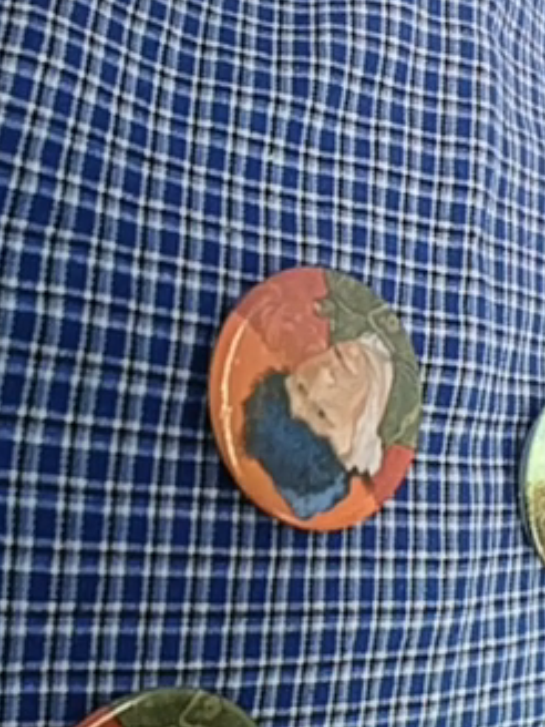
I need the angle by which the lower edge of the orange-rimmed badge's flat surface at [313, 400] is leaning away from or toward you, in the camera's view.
7 degrees toward
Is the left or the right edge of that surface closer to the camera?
Left
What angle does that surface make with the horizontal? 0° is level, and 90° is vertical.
1 degree
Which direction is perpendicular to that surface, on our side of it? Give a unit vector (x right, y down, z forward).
(0.50, -0.15, -0.85)
